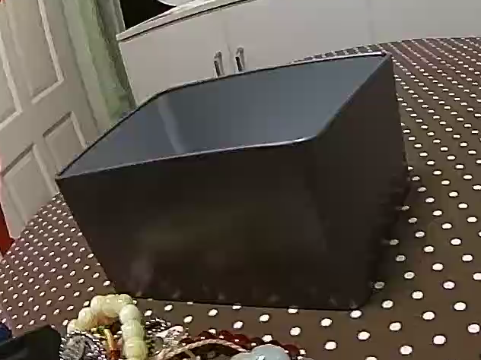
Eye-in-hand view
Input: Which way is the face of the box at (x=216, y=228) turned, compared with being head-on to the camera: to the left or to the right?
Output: left
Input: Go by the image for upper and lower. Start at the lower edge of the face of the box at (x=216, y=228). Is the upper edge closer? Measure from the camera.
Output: yes
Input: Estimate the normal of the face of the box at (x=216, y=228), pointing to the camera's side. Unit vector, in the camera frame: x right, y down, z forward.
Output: (-0.46, 0.52, -0.72)
